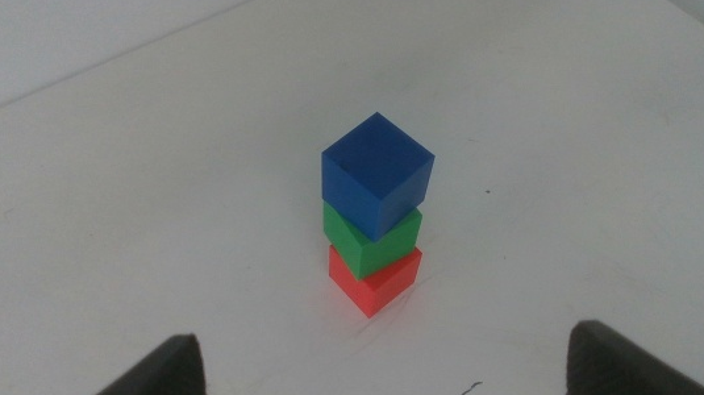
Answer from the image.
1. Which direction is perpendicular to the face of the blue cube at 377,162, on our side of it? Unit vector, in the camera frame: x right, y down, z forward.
[0.00, -0.55, -0.84]
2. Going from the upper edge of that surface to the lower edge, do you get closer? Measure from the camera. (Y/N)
Y
